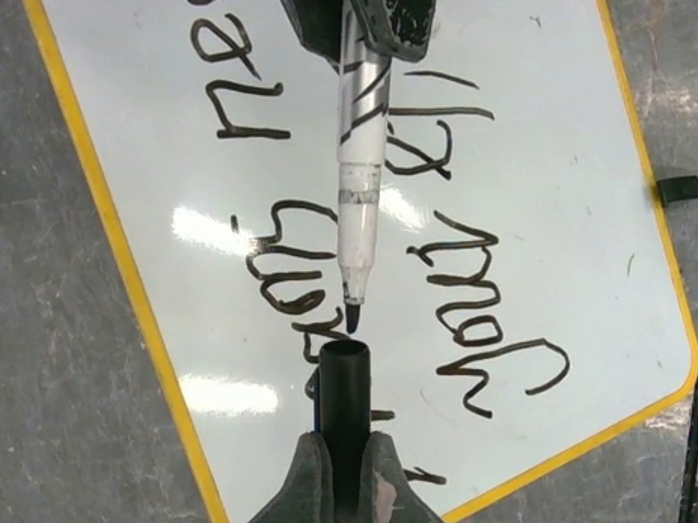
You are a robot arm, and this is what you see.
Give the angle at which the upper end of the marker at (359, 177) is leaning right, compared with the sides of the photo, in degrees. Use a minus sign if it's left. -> 3
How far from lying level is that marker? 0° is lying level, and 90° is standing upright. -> 8 degrees
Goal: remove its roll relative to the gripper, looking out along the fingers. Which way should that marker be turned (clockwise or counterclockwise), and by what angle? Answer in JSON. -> {"turn": "counterclockwise", "degrees": 4}
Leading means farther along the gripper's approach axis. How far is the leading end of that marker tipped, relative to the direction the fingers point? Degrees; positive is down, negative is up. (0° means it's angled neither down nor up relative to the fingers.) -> -59
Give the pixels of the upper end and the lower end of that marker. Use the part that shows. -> (368, 1) and (352, 332)
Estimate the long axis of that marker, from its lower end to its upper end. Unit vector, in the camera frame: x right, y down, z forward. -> [0.04, -0.98, -0.19]
